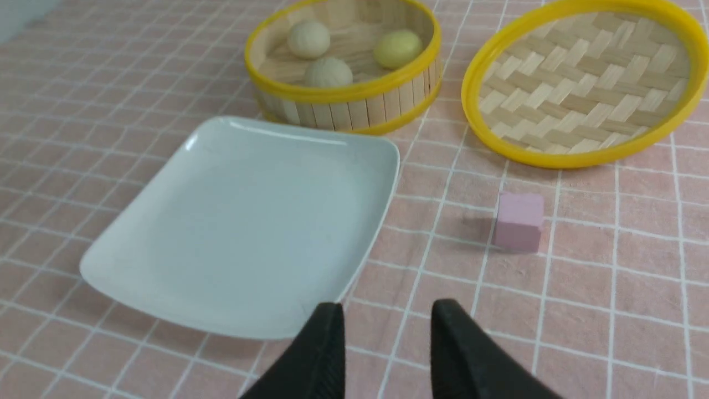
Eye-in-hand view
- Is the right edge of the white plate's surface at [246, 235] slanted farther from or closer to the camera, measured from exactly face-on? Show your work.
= Normal (right, down, forward): (-0.14, -0.68, -0.72)
Result: closer to the camera
